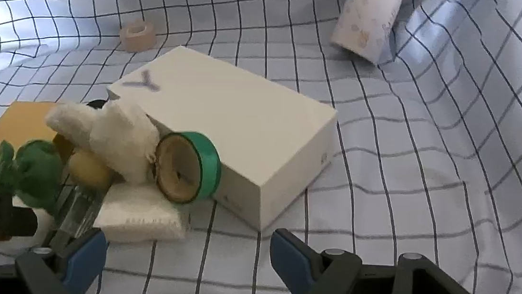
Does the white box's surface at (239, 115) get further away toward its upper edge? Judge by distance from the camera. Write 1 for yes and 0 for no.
1
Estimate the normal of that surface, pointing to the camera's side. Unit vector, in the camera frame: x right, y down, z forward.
(-0.03, -0.71, -0.70)
